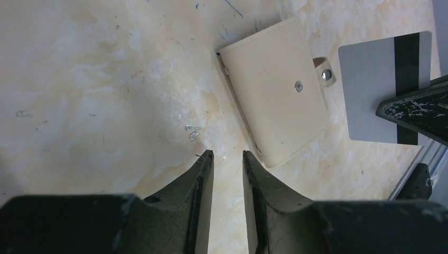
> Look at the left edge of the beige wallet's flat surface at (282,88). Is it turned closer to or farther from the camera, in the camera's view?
Closer
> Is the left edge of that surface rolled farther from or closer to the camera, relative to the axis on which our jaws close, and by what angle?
Closer by 28°
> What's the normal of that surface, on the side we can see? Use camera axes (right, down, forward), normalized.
(0.45, 0.12, -0.88)
